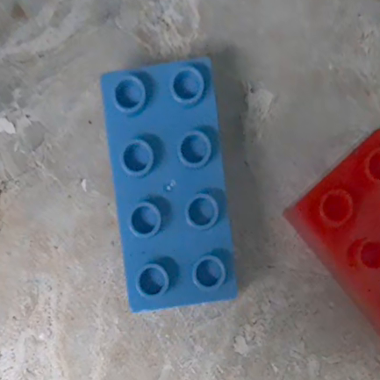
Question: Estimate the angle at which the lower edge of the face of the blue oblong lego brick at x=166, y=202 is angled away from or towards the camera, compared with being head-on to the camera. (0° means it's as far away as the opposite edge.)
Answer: towards by 8 deg

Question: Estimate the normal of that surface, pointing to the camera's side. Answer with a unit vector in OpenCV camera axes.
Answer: x=0.02, y=-0.15, z=-0.99

